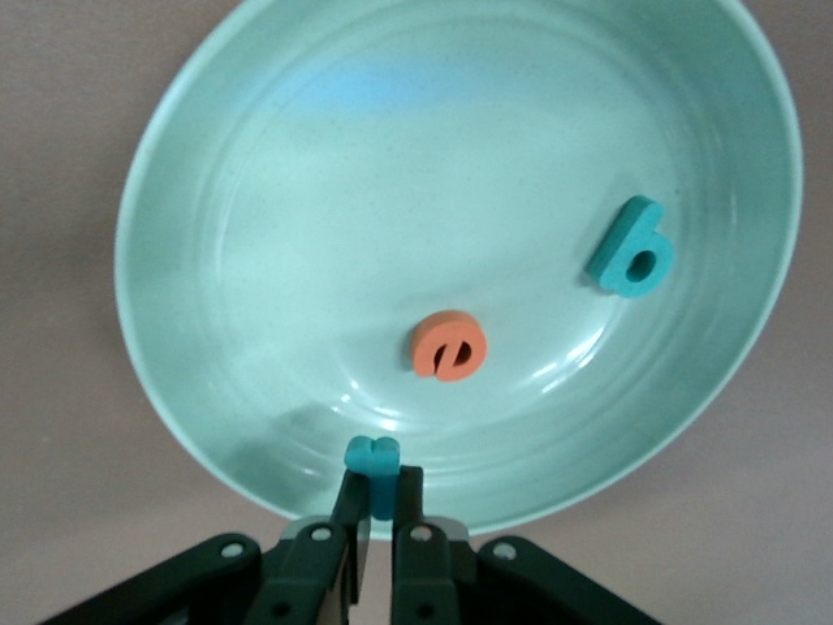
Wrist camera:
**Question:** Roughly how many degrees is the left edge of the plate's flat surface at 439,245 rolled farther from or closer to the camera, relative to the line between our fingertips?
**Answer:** closer by 10°

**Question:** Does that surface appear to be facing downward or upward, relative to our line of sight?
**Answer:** down

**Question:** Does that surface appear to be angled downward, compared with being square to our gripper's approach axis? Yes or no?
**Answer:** yes

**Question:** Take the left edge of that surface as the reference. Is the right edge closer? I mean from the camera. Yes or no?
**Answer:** no

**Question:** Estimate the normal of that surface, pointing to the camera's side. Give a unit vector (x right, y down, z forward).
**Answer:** x=0.17, y=0.50, z=-0.85

